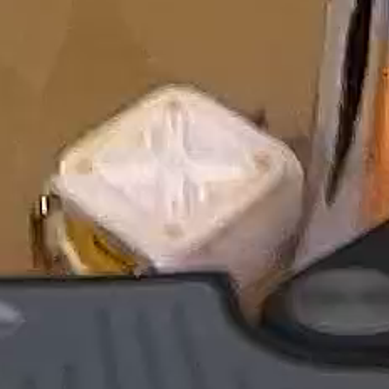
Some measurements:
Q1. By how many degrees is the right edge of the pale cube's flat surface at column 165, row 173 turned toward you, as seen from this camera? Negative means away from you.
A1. 2

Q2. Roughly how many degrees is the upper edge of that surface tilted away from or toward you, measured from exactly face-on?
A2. 41° away from me

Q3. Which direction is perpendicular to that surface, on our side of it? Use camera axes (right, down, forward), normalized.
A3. x=-0.02, y=-0.64, z=-0.77

